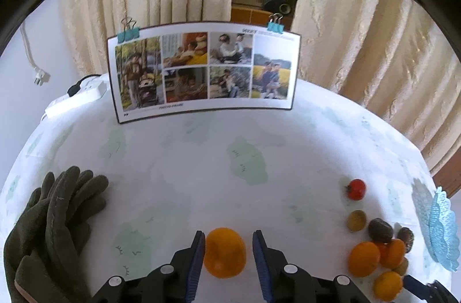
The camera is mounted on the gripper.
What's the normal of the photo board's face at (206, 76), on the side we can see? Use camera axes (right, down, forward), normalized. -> (0.24, 0.50, -0.83)
